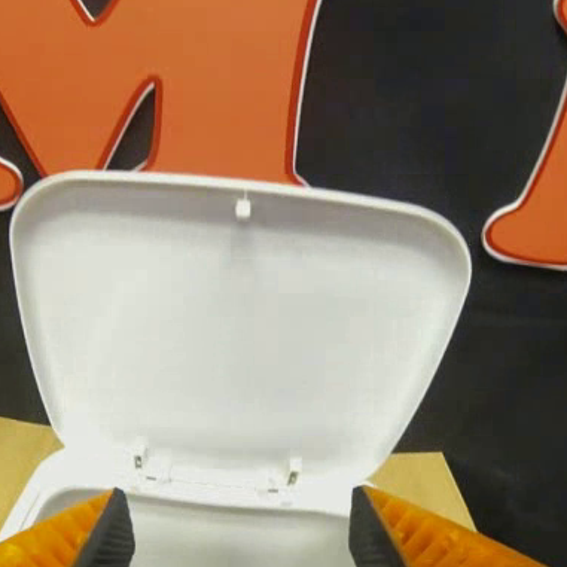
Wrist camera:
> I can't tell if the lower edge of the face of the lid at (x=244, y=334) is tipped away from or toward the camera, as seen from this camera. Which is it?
Away.
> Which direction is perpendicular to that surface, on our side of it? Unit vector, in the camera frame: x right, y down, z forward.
x=0.00, y=0.49, z=-0.87
